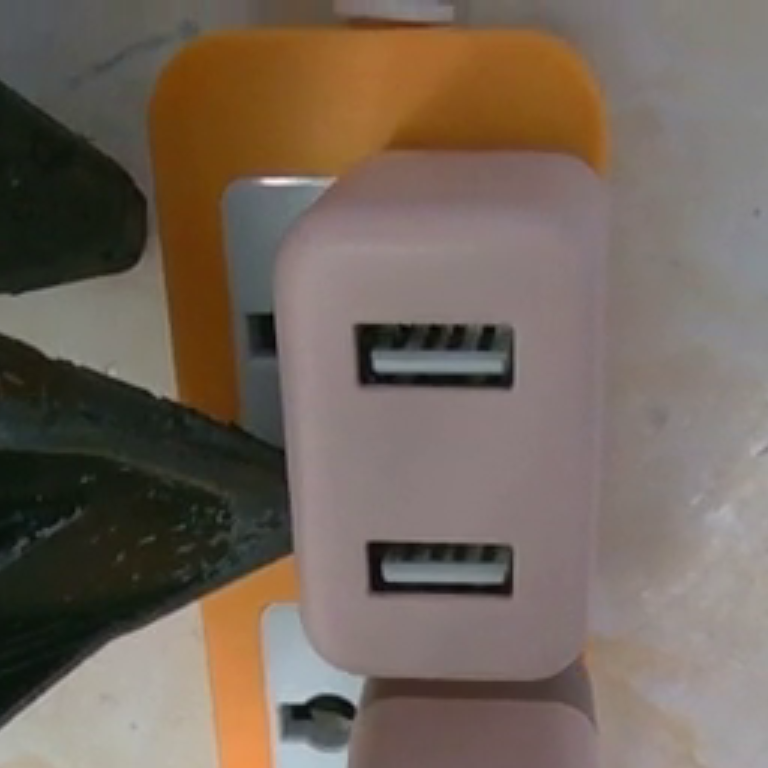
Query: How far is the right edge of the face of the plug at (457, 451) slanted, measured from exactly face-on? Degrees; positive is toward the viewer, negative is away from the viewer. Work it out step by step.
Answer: Normal (right, down, forward): [-0.15, 0.24, -0.96]
Result: 6
